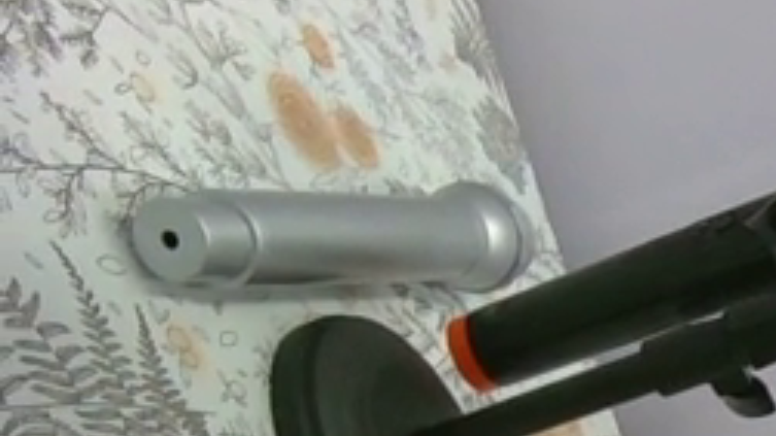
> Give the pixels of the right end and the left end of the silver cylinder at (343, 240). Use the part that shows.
(530, 239) and (132, 241)
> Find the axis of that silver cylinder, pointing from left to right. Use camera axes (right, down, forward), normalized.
(0.50, -0.02, 0.87)
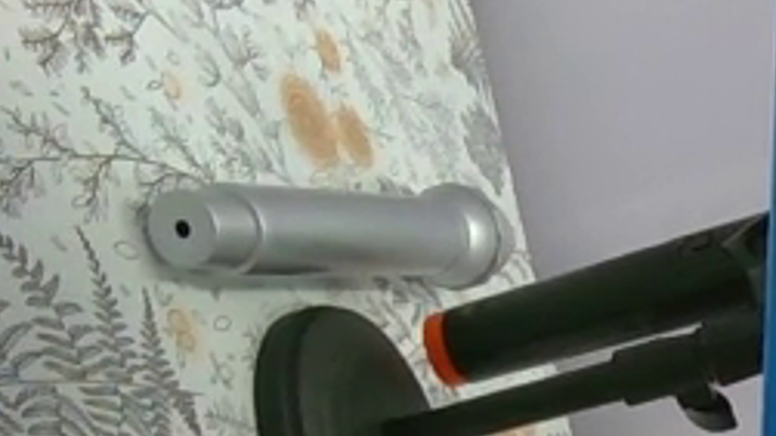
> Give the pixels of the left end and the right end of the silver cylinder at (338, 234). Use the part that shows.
(147, 225) and (511, 243)
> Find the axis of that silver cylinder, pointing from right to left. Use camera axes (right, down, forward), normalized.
(-0.48, -0.02, -0.88)
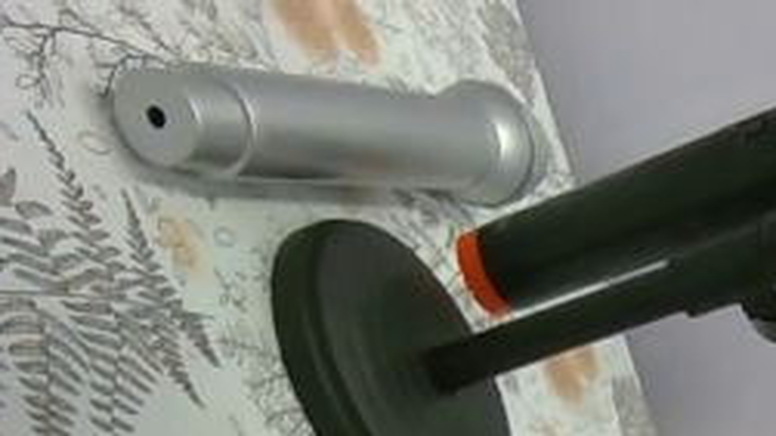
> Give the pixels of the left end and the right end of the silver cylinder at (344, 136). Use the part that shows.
(114, 118) and (544, 150)
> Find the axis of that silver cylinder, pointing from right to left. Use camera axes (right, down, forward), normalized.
(-0.50, 0.06, -0.86)
